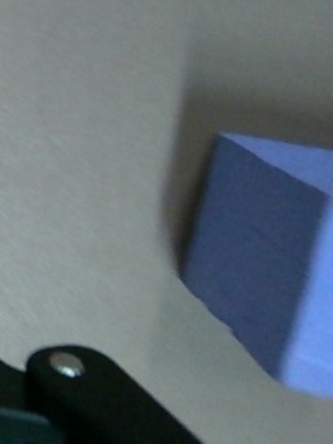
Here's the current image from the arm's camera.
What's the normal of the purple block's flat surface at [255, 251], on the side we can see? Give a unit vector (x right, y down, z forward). x=-0.89, y=-0.10, z=-0.44
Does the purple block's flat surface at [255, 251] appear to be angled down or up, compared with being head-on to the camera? up
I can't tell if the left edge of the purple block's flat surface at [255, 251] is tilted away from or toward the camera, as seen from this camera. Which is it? away
